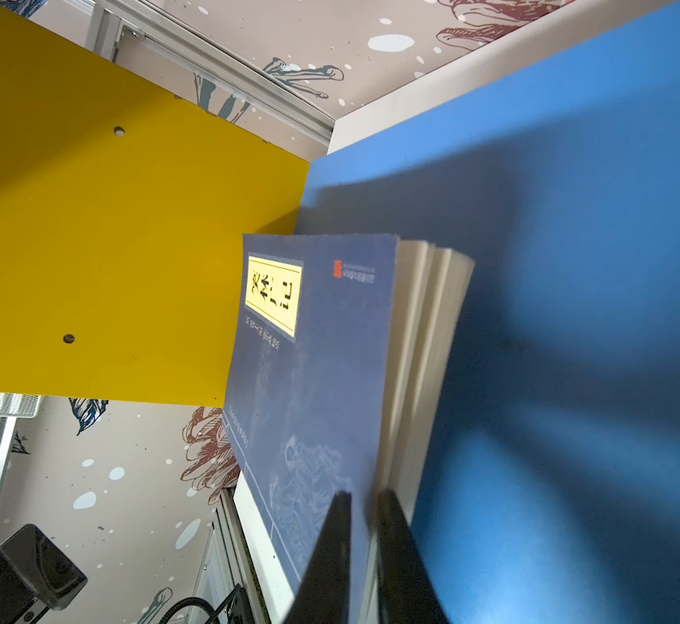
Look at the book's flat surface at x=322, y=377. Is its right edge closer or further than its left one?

Closer

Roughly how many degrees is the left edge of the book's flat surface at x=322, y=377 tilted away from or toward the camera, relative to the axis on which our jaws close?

Away by 60 degrees

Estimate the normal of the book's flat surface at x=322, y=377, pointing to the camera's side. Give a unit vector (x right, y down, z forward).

[-0.89, -0.08, -0.44]

